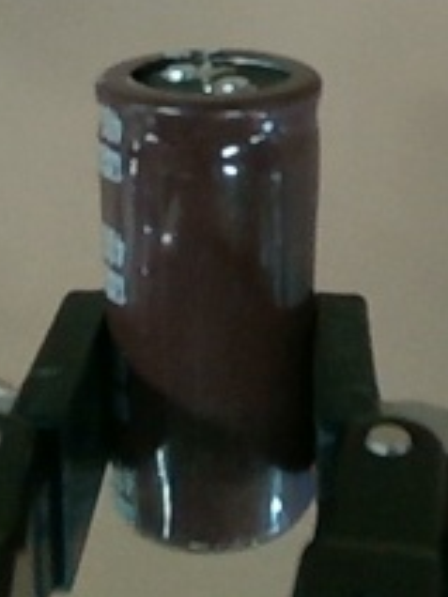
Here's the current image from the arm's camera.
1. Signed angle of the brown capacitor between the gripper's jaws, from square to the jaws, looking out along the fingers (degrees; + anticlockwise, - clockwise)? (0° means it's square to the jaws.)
1
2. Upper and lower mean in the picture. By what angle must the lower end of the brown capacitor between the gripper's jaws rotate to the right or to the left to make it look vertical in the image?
Turn it 3° to the left
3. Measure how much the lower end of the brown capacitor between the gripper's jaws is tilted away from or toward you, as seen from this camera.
25° away from me
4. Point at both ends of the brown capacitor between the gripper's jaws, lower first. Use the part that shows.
(x=224, y=548) and (x=199, y=53)
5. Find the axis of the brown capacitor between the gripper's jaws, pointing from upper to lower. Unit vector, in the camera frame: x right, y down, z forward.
x=0.05, y=0.91, z=0.42
